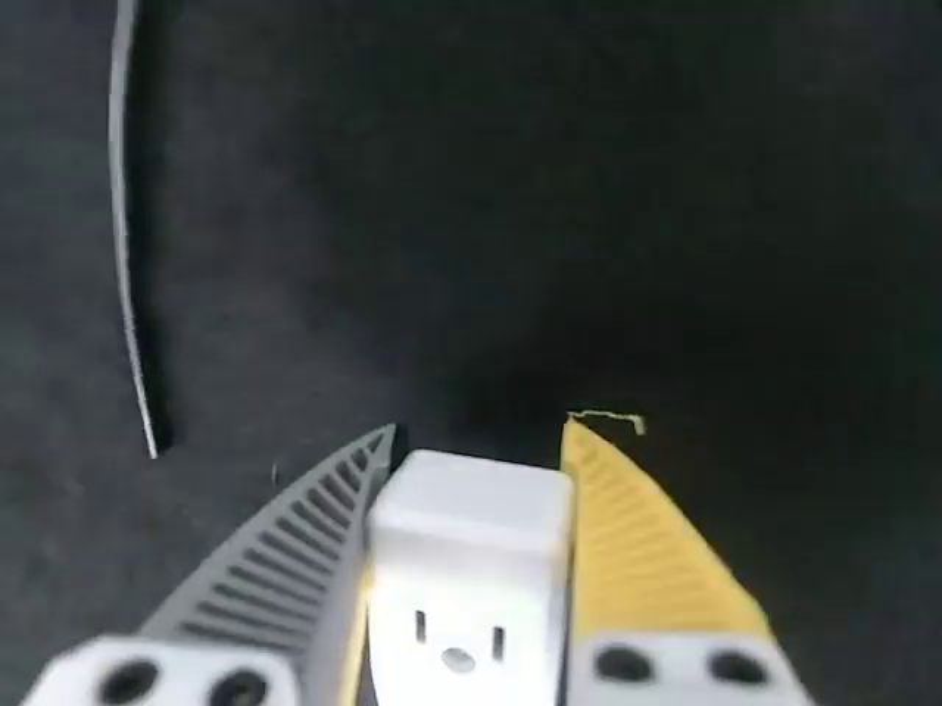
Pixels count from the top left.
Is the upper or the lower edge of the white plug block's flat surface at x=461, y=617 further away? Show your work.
Normal (right, down, forward): x=-0.22, y=0.35, z=-0.91
Result: Lower.
